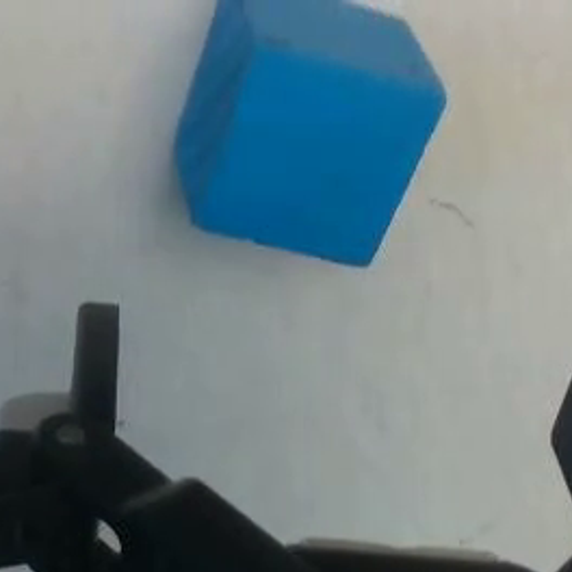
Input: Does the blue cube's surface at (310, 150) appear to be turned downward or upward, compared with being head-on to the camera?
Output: Downward
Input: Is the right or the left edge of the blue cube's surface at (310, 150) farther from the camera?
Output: The right edge
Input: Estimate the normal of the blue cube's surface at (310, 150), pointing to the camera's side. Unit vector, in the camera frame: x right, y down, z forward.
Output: [0.15, 0.51, -0.84]
